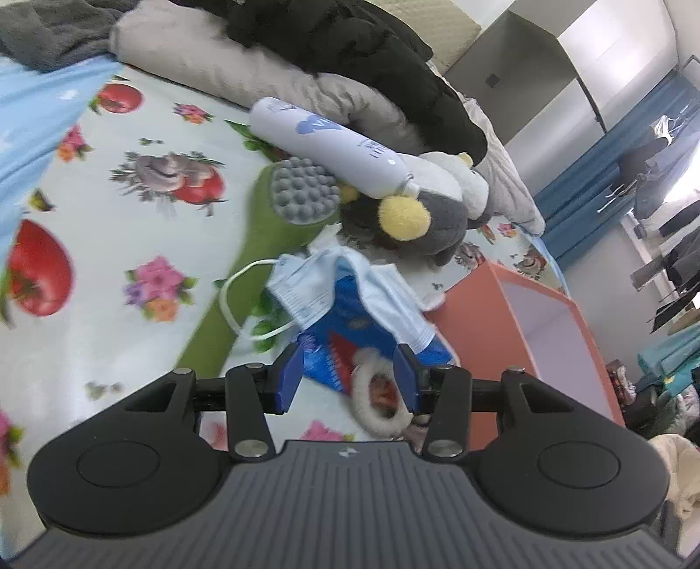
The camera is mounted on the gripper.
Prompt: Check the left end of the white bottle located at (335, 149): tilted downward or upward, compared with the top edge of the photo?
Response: upward

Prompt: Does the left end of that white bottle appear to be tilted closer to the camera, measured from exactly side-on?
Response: no

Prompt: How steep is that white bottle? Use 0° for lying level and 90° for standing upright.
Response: 17°

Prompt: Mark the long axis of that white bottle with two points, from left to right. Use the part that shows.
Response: (251, 108) and (417, 195)

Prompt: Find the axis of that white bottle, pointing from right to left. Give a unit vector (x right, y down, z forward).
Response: x=-0.82, y=-0.55, z=0.14

